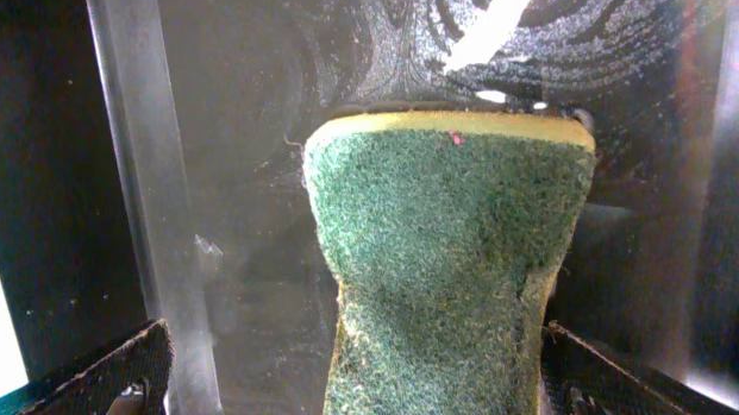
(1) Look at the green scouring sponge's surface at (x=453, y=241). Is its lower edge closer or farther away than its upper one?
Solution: Farther away
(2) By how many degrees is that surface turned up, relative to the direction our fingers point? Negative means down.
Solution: 12
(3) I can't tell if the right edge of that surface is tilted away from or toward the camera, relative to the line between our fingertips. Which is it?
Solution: Toward
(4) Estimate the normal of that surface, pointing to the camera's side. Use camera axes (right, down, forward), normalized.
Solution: (-0.18, 0.23, -0.95)
